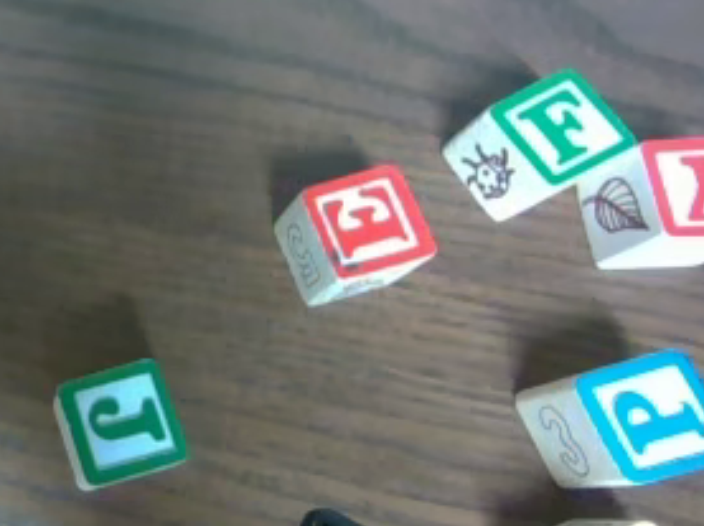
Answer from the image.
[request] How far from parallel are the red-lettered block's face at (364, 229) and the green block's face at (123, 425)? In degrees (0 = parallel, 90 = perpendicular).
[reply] 1 degree
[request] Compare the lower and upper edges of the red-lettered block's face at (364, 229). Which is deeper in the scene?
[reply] upper
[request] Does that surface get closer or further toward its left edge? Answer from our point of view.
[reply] closer
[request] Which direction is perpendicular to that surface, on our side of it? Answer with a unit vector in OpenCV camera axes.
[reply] [0.32, -0.30, -0.90]
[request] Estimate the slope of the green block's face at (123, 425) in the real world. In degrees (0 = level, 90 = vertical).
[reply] 0 degrees
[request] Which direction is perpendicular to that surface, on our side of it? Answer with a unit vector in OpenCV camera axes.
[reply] [0.34, -0.30, -0.89]
